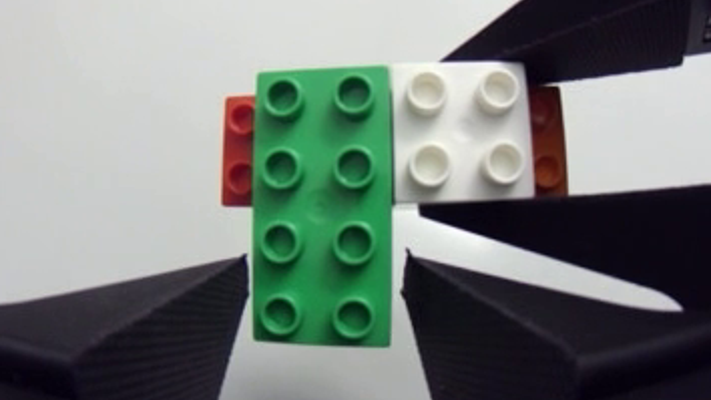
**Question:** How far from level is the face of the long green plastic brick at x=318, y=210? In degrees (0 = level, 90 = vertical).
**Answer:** 23°

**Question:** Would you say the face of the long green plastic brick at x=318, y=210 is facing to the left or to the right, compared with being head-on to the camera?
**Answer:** to the left

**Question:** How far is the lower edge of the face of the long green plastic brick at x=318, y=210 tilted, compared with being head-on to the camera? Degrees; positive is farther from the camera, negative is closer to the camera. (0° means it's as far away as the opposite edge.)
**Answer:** -1

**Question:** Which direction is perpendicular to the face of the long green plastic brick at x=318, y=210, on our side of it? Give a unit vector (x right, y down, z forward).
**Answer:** (-0.07, -0.04, -1.00)

